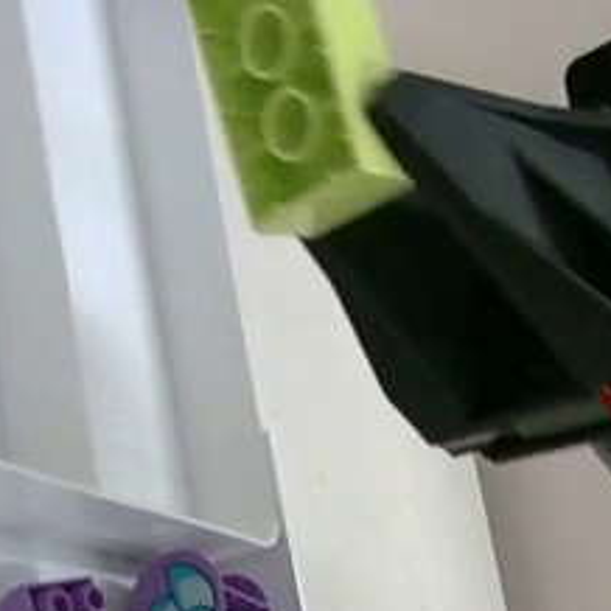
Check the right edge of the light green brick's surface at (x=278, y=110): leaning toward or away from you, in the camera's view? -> Toward.
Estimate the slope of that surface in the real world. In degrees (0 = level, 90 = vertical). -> 75 degrees.
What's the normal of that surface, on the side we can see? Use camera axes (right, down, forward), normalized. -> (-0.61, 0.09, -0.79)
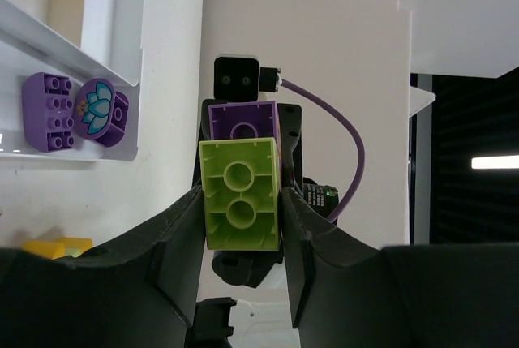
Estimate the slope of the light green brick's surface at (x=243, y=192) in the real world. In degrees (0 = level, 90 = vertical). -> 88 degrees.
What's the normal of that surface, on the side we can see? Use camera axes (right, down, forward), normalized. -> (-0.09, 0.13, -0.99)
